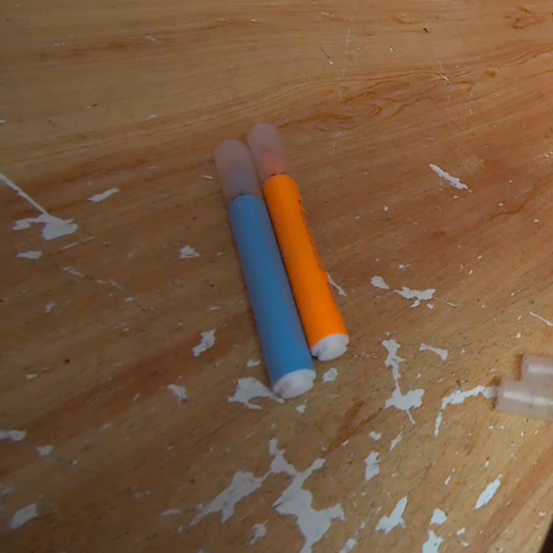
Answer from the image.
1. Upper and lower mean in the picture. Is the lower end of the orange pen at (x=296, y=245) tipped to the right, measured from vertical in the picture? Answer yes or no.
yes
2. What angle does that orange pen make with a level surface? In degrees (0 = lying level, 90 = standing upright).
1 degree
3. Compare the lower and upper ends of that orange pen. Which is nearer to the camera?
lower
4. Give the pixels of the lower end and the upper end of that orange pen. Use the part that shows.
(x=331, y=359) and (x=259, y=124)
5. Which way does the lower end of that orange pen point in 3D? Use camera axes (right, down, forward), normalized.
[0.22, 0.82, -0.53]
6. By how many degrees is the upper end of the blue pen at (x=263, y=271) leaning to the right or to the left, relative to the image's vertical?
16 degrees left
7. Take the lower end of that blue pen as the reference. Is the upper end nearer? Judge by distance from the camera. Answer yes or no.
no
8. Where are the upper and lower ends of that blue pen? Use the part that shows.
(x=226, y=140) and (x=298, y=395)
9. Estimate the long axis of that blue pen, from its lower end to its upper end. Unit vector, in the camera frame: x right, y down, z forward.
[-0.23, -0.82, 0.53]
